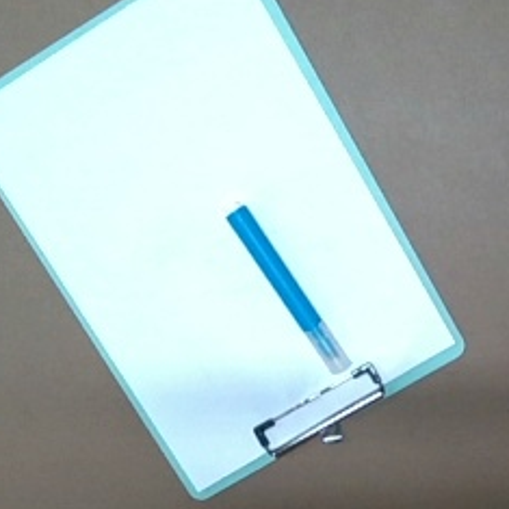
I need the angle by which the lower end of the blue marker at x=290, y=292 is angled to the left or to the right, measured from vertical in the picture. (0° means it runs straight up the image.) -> right by 34°
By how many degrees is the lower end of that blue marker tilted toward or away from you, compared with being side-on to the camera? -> away by 8°
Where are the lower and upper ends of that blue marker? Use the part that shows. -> x=344, y=371 and x=234, y=210
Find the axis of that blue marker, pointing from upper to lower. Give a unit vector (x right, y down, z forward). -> [0.57, 0.82, 0.07]
